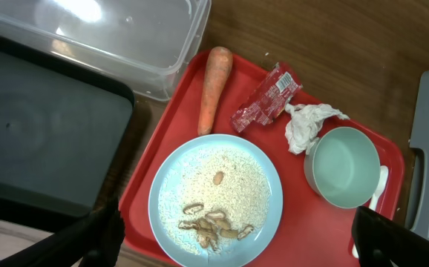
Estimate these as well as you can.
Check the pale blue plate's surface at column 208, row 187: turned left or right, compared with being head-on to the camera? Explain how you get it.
Normal (right, down, forward): (0.17, -0.11, -0.98)
Result: Right.
